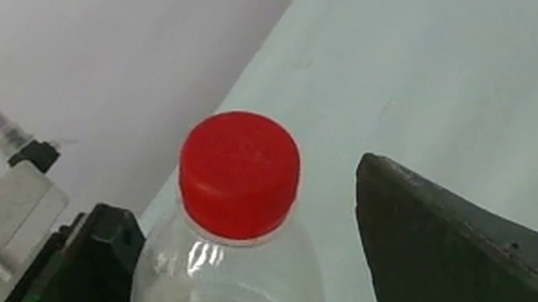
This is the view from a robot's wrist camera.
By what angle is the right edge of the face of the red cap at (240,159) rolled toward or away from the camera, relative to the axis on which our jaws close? Toward the camera by 8 degrees
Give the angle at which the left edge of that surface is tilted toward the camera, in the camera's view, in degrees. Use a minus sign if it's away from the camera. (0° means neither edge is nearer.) -4
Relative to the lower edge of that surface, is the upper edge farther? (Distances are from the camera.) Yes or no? Yes
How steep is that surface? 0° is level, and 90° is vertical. 40 degrees
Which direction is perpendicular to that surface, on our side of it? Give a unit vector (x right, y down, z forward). x=-0.02, y=-0.62, z=-0.79
